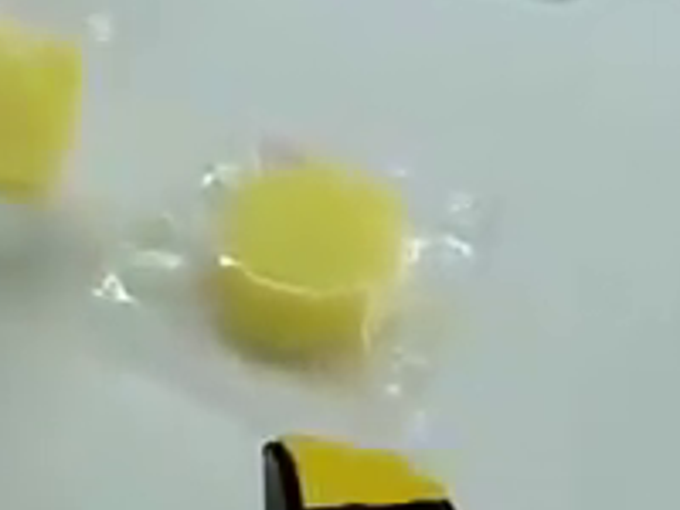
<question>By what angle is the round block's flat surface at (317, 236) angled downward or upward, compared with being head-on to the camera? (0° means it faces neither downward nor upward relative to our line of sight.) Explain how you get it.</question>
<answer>Normal (right, down, forward): x=-0.02, y=-0.64, z=-0.77
Result: 41 degrees up.</answer>
